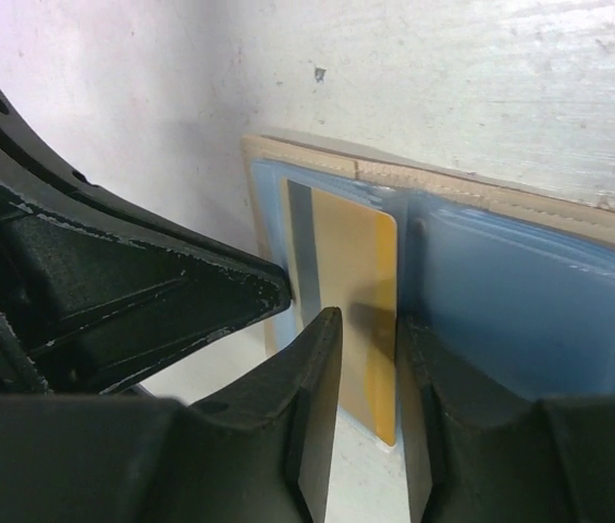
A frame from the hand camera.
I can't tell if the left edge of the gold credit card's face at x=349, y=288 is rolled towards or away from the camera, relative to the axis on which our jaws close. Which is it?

Away

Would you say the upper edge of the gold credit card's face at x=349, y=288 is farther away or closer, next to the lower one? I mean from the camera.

Closer

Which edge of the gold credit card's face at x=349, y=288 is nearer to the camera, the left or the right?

Right

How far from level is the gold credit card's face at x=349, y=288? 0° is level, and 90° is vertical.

4°

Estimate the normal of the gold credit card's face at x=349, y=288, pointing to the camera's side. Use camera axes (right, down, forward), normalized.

x=-0.79, y=0.27, z=-0.55

